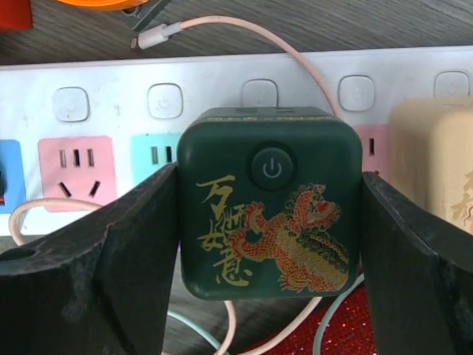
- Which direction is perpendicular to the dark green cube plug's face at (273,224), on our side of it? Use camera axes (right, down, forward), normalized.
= [-0.06, 0.23, -0.97]
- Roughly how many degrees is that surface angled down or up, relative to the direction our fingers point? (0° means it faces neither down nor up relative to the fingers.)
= up by 43°
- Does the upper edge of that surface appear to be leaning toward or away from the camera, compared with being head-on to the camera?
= toward
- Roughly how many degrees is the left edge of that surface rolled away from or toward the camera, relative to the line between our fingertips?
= toward by 2°
